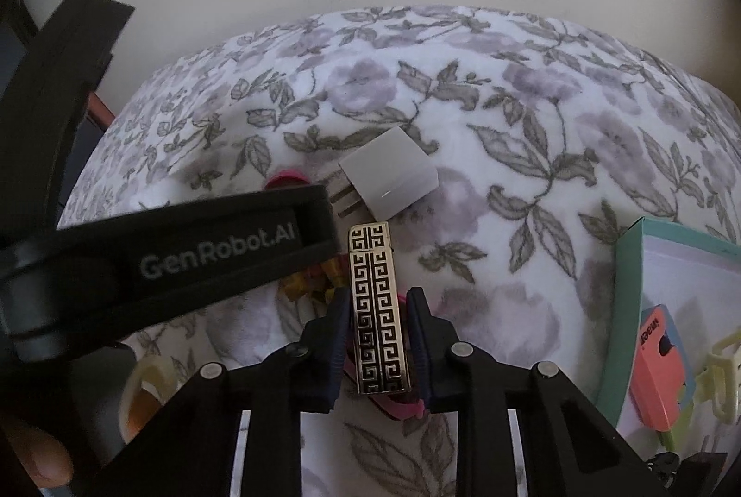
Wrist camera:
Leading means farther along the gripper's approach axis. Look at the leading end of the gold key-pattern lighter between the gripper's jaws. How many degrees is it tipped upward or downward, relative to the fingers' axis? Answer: upward by 36 deg
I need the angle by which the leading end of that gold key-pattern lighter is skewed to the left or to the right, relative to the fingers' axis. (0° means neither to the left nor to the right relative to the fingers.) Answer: to the left by 6 deg
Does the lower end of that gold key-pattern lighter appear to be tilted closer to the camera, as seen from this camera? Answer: yes
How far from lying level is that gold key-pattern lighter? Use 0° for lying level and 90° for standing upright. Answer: 12 deg
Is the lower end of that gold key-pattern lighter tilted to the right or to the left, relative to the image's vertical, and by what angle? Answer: to the right by 5 deg
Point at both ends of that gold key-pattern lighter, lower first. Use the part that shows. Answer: <384, 395> and <368, 222>
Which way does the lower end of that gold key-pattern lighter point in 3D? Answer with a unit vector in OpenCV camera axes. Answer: [0.07, 0.83, -0.55]
